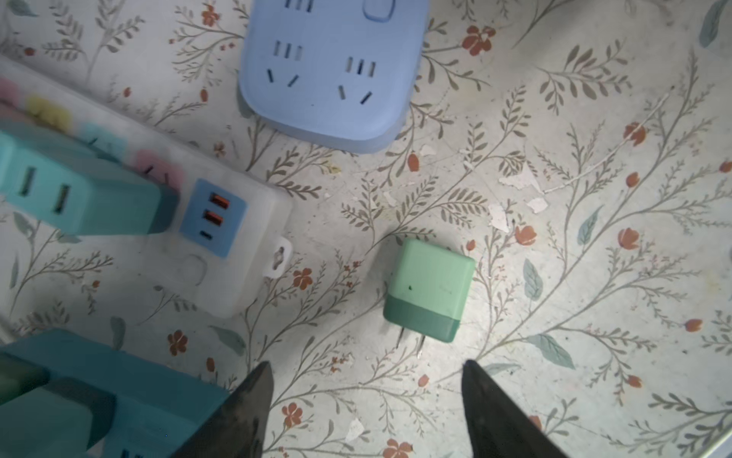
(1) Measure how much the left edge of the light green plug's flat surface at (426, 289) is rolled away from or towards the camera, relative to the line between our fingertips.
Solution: 8° away from the camera
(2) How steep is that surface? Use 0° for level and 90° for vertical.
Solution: 2°
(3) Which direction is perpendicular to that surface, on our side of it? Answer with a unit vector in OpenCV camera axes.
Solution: (-0.12, -0.02, -0.99)
